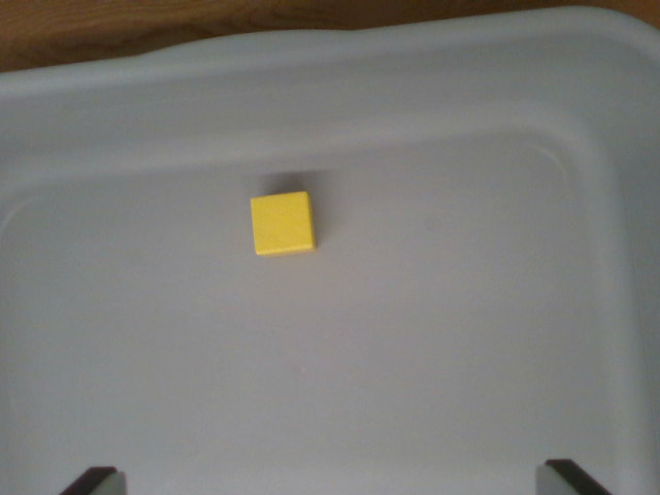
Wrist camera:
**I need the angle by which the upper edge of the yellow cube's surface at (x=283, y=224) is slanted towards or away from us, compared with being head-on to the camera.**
Away by 6 deg.

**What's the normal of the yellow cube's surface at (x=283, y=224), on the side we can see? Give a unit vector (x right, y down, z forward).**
(-0.03, -0.07, -1.00)

